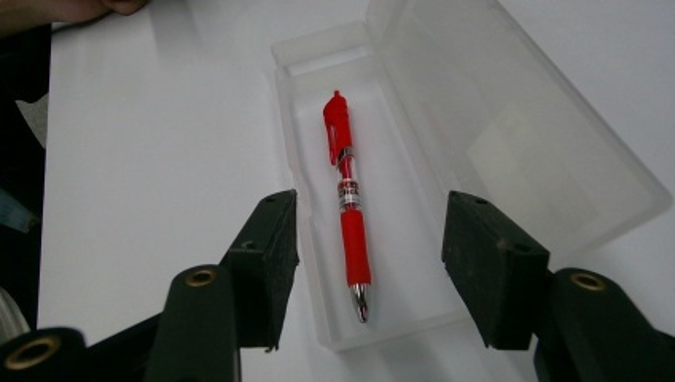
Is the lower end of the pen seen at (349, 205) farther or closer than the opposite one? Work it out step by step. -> Ends: lower (365, 322); upper (333, 91)
Axis, upper to lower (right, down, forward): (0.10, 0.84, -0.53)
Result: Closer
